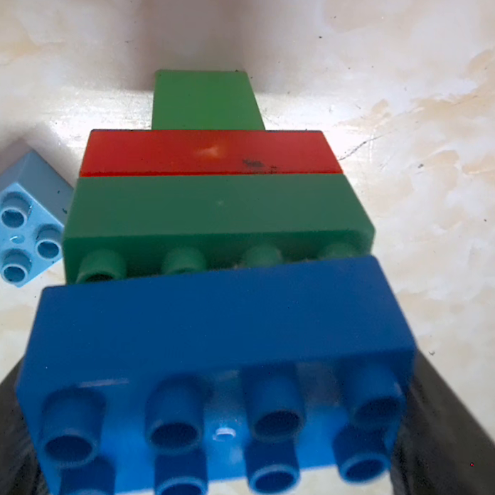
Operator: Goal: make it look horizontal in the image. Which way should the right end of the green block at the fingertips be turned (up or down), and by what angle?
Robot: Turn it down by 5 degrees.
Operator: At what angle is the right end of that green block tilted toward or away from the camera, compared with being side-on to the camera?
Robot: Away by 7 degrees.
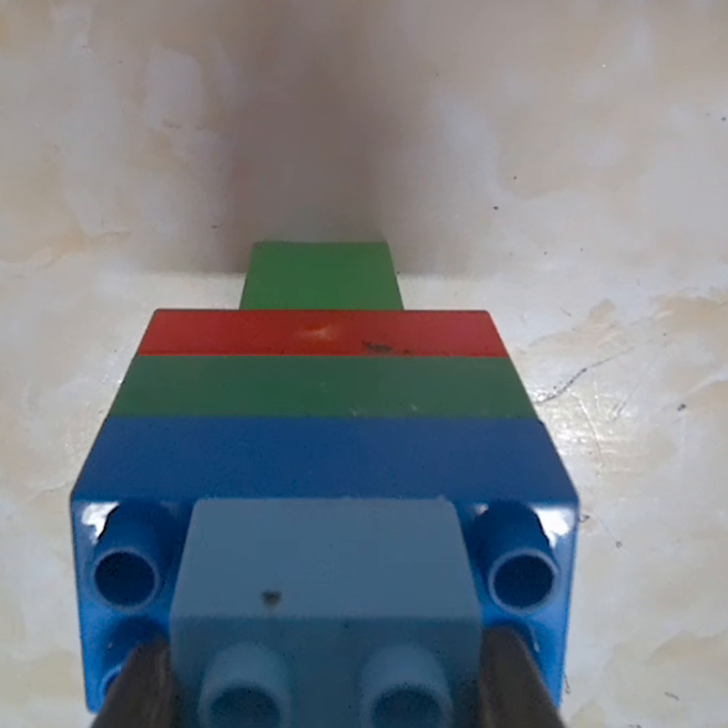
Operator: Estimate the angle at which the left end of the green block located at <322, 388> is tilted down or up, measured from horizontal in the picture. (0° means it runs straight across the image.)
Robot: Up by 1 degree.
